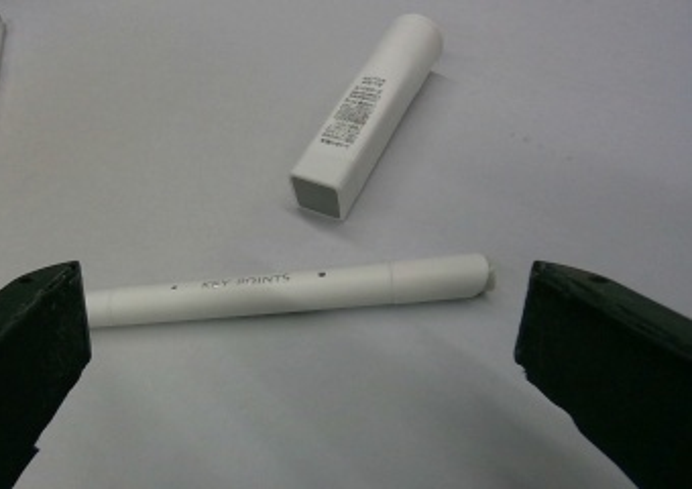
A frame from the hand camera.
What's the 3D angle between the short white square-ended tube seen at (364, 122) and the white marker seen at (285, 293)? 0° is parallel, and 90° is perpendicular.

58°

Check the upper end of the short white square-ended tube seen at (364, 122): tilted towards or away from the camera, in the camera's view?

Away from the camera

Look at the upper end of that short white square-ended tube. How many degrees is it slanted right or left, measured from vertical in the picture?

Right by 33°

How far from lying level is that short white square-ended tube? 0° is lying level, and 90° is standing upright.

3°

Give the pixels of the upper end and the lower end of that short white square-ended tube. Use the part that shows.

(430, 20) and (308, 210)

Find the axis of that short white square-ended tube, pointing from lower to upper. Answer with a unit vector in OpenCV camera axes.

[0.45, -0.79, 0.43]

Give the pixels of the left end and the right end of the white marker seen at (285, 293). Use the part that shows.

(86, 310) and (492, 276)

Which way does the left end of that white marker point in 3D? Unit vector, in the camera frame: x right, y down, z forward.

[-0.99, 0.11, 0.02]

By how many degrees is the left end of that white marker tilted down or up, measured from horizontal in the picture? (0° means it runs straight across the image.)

Down by 5°

